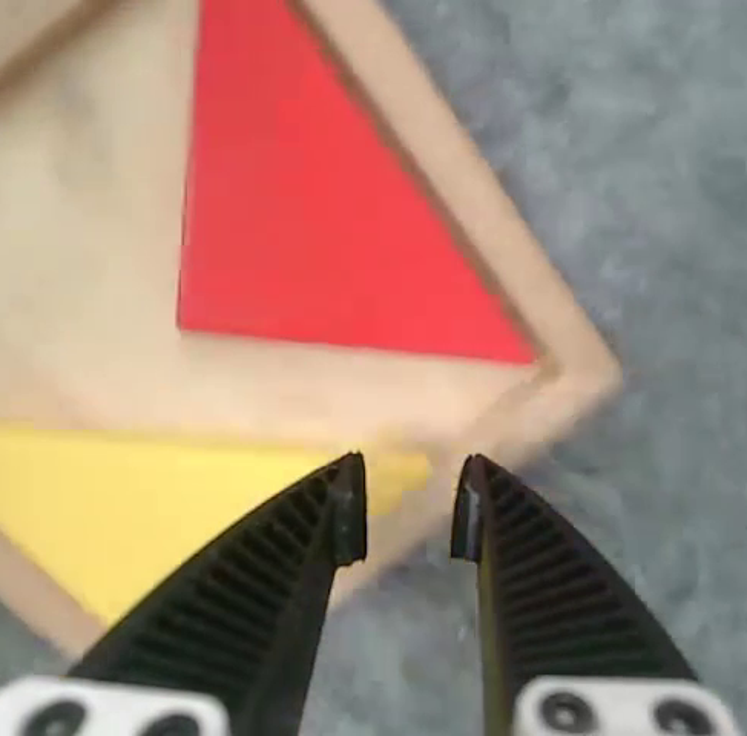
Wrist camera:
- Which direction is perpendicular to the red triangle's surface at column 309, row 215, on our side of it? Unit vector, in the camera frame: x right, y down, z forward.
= x=0.10, y=0.18, z=-0.98
